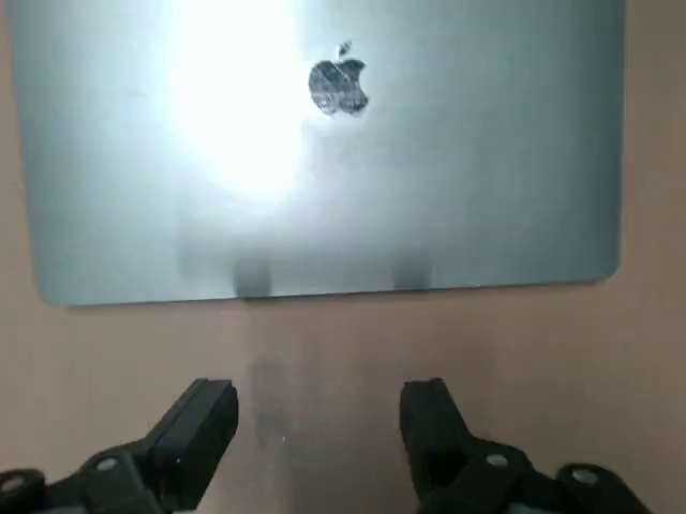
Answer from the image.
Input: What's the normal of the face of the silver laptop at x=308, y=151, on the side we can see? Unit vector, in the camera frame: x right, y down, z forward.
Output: x=0.05, y=0.10, z=-0.99
